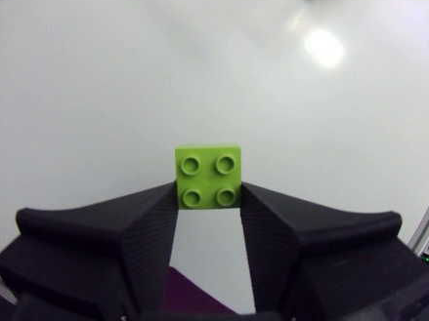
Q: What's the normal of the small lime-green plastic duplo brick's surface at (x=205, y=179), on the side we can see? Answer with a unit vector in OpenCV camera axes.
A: [0.04, 0.14, -0.99]
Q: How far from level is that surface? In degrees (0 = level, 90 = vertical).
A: 6 degrees
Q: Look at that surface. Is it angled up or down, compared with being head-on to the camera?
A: down
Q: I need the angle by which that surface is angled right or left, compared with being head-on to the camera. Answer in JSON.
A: {"direction": "none", "degrees": 0}
